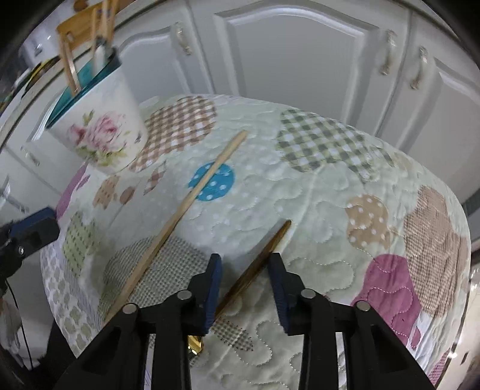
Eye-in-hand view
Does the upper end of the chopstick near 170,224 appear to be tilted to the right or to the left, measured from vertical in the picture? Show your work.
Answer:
Ends: upper 246,131; lower 108,325
Result: Right.
